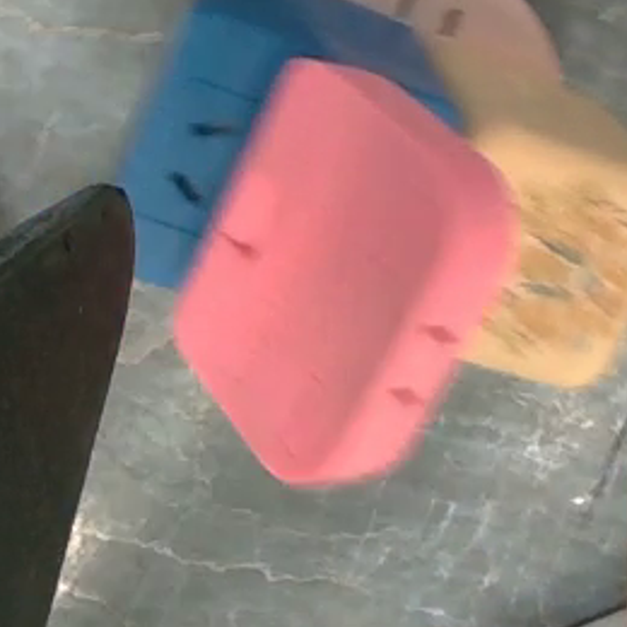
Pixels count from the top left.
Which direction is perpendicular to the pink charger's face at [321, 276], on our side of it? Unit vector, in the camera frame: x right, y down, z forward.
[-0.72, 0.03, -0.69]
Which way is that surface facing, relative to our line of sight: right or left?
Left.
